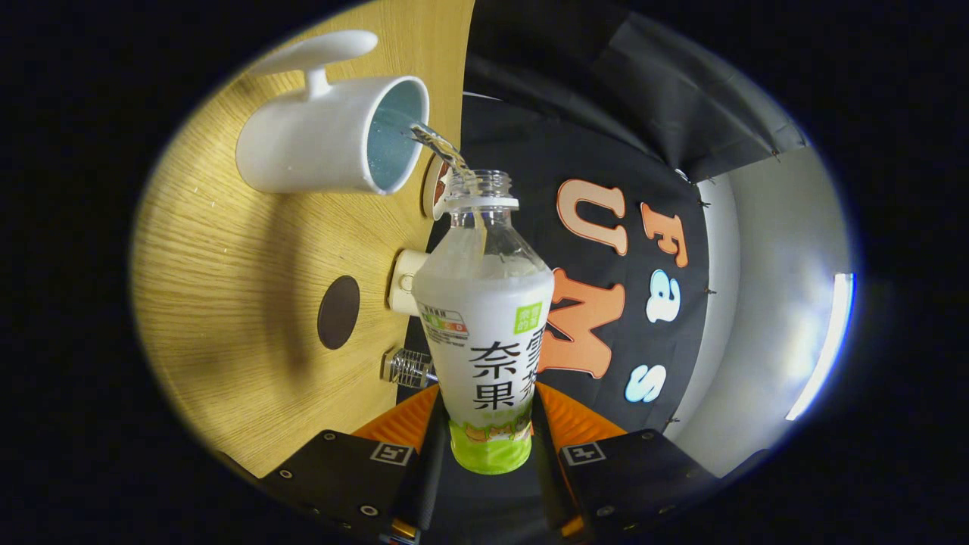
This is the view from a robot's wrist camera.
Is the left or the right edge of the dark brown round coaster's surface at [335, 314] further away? The right edge
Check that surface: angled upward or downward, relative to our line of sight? Downward
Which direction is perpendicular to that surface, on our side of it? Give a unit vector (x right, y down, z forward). (0.98, 0.19, 0.03)
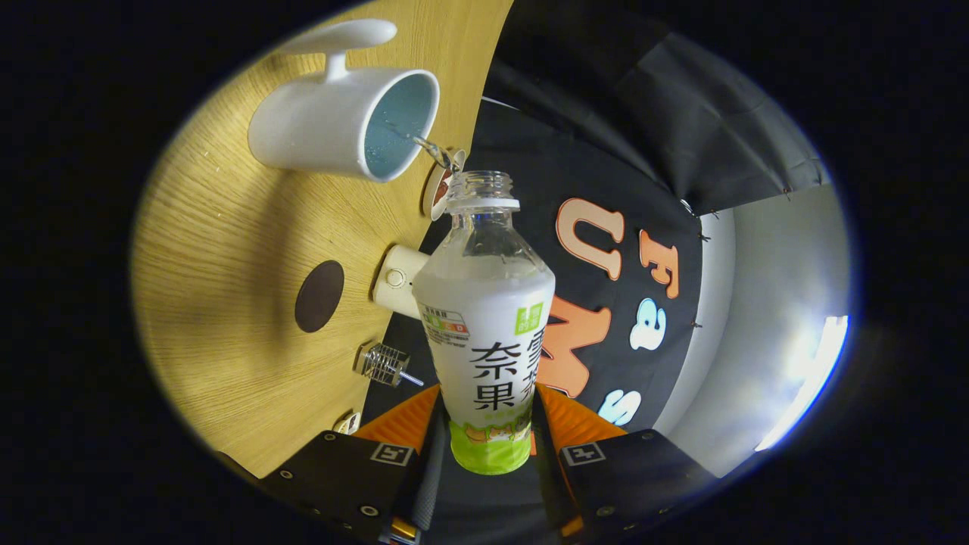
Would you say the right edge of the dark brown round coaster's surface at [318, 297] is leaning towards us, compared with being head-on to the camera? No
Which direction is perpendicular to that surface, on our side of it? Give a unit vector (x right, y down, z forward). (0.94, 0.33, 0.06)
